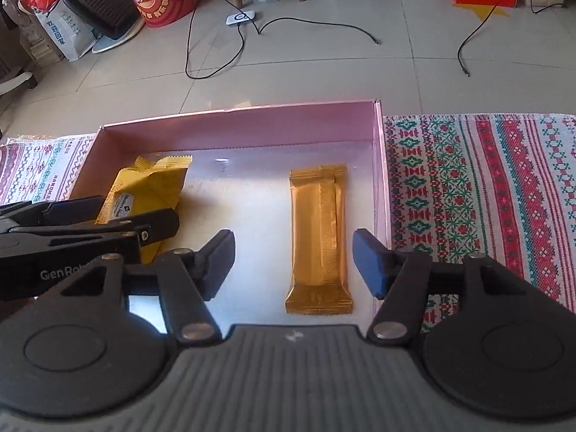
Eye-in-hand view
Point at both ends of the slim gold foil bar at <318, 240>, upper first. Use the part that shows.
<315, 164> and <319, 315>
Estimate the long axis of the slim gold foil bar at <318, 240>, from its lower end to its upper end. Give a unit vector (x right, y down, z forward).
(0.01, -0.92, 0.40)
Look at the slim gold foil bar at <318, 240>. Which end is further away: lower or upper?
the upper end
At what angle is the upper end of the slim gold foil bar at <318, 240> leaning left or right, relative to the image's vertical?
left by 1 degree
